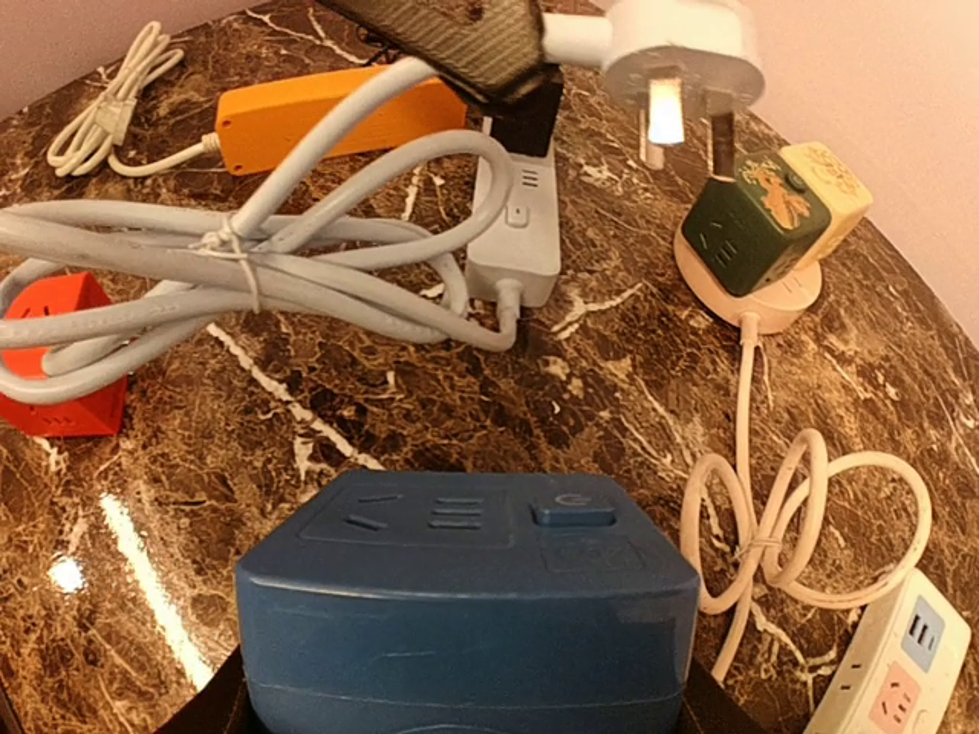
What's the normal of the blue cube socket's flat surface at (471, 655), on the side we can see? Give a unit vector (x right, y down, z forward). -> [0.03, 0.01, -1.00]
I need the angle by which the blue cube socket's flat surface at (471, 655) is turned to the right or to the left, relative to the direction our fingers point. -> 1° right
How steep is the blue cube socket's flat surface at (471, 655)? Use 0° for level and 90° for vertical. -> 29°
